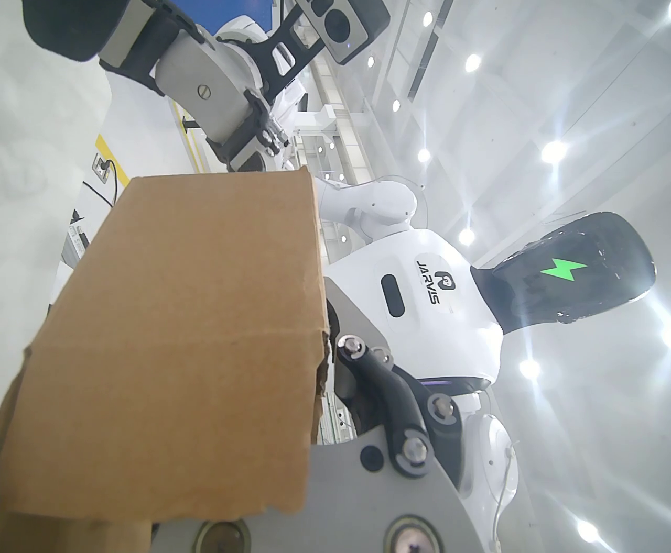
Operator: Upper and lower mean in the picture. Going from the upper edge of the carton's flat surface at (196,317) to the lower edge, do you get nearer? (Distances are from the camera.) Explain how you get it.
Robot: Normal (right, down, forward): [0.08, -0.62, -0.78]
Result: Yes
